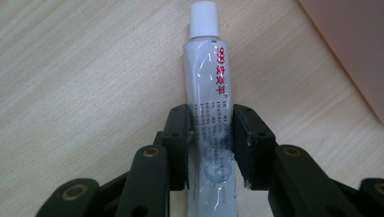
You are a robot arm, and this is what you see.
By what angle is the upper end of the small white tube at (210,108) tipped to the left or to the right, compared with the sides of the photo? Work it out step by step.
Ends: upper (205,1); lower (215,216)
Result: 3° left
